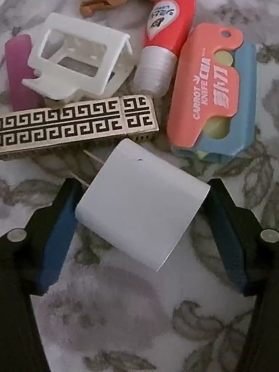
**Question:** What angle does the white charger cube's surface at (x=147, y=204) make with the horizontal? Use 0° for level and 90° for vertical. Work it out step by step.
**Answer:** Normal (right, down, forward): [-0.10, -0.10, -0.99]
Up: [-0.11, -0.11, -0.99]
Result: 1 degree

